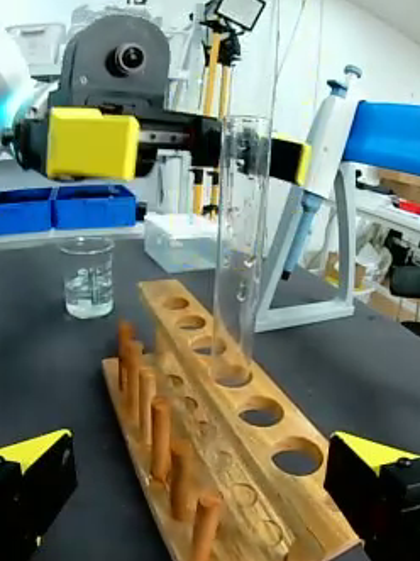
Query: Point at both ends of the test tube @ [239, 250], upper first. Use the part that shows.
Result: [250, 116] and [225, 385]
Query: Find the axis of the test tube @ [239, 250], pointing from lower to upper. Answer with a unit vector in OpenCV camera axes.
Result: (0.06, -0.93, -0.35)
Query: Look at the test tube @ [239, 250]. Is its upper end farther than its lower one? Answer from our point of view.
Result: no
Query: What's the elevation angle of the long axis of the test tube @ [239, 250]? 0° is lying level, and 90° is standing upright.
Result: 89 degrees
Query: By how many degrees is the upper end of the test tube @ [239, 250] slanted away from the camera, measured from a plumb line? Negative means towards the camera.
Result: 0
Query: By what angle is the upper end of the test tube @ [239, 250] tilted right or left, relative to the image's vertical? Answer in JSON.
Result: {"direction": "right", "degrees": 5}
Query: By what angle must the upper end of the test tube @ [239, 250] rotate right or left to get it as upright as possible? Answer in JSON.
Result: {"turn": "right", "degrees": 1}
